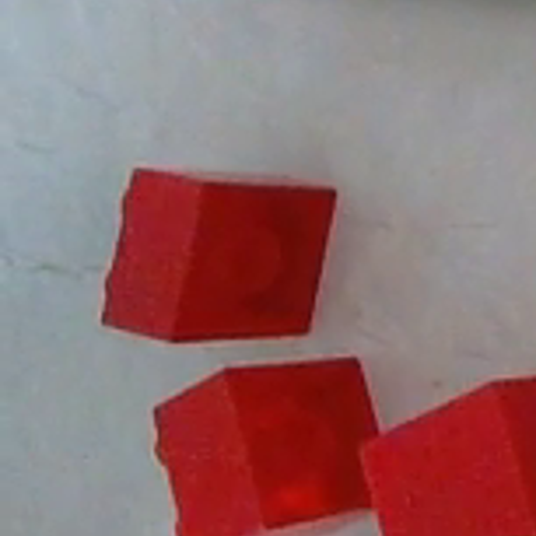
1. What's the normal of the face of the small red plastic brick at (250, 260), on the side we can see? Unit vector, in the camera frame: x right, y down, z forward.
[0.64, 0.19, -0.74]
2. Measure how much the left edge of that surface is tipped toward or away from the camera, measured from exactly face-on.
40 degrees toward
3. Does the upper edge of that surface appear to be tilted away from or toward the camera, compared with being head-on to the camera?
Toward
